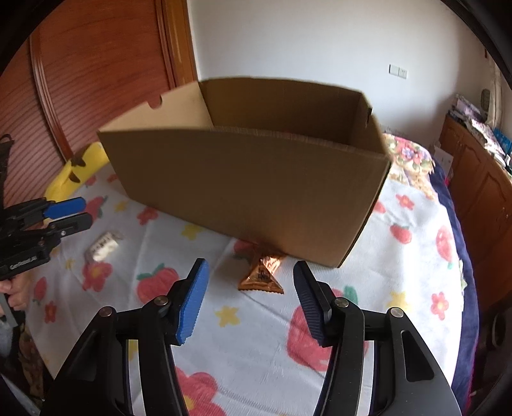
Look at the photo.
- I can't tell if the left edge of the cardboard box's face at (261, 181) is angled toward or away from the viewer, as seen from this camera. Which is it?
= Away.
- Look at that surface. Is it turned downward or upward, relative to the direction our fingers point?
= Down.
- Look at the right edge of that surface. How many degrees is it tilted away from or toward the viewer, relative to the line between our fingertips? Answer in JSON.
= {"direction": "toward", "degrees": 23}
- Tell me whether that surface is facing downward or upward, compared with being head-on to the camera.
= Down.
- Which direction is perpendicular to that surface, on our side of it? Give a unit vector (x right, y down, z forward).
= [-0.38, 0.69, -0.62]
